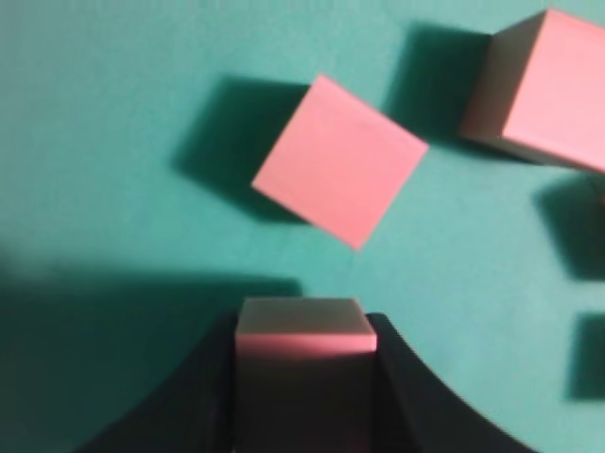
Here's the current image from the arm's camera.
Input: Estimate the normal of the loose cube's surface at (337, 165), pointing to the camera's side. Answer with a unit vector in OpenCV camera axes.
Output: [0.01, 0.17, -0.98]
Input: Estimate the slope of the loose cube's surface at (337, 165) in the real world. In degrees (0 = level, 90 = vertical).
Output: 1°
